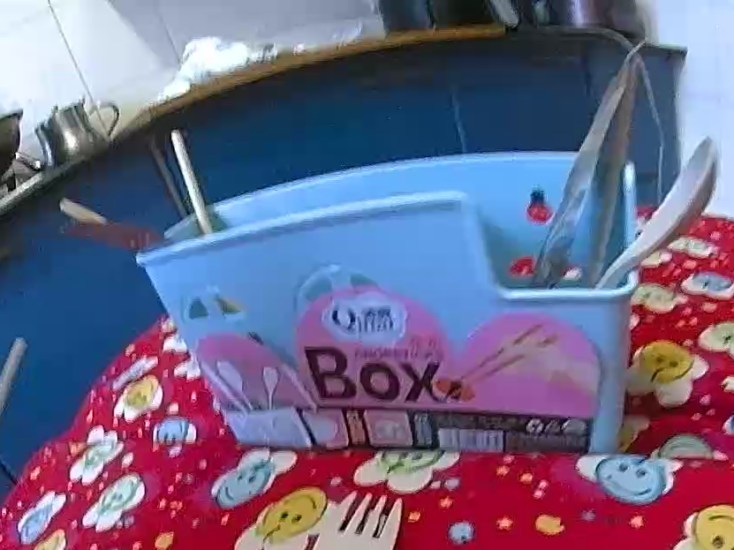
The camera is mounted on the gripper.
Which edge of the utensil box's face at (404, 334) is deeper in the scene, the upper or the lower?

lower

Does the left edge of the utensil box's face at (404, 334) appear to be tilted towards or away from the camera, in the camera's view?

away

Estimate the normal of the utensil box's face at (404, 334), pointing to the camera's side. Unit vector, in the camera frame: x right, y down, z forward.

x=-0.30, y=0.43, z=-0.85

